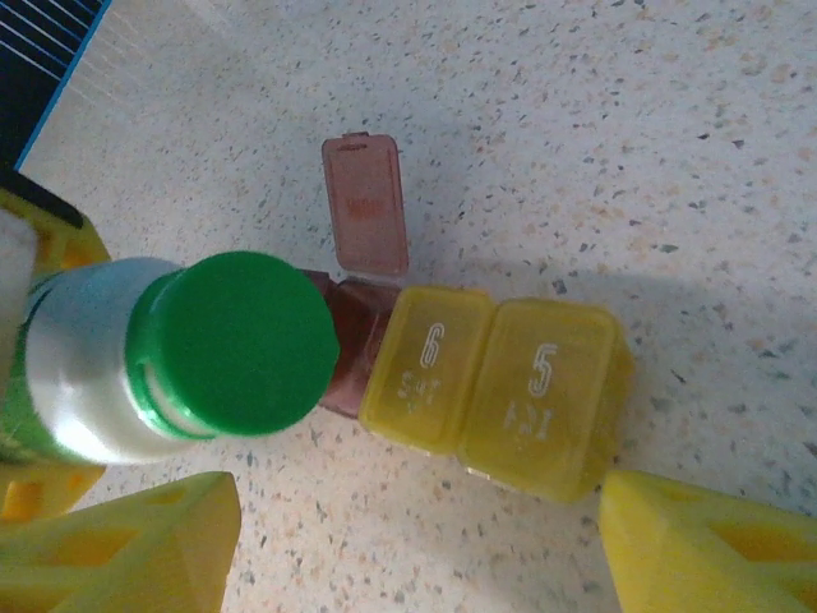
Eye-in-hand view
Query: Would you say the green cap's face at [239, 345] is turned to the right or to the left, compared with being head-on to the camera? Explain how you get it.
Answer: Normal (right, down, forward): [0.57, -0.19, -0.80]
Result: Right.
